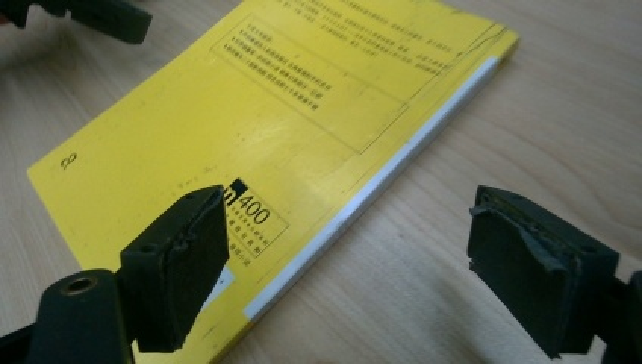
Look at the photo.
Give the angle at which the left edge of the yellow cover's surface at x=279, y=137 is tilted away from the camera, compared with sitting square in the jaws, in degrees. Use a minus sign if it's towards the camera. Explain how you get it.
Normal (right, down, forward): [-0.17, -0.46, -0.87]
Line between the fingertips: [1.00, 0.01, 0.01]
Result: 10
